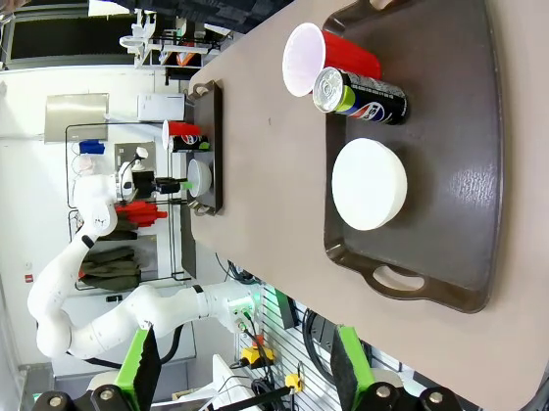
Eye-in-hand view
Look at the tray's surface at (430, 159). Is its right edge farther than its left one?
nope
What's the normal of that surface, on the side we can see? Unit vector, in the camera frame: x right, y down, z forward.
x=-0.87, y=0.04, z=-0.49
